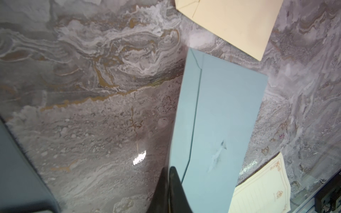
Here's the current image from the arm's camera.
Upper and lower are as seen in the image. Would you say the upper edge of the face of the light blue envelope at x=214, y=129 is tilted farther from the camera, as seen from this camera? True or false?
False
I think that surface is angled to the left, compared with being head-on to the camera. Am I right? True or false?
False
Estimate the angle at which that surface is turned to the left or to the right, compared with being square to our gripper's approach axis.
18° right
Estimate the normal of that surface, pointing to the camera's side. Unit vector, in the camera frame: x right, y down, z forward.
(0.31, 0.22, -0.93)
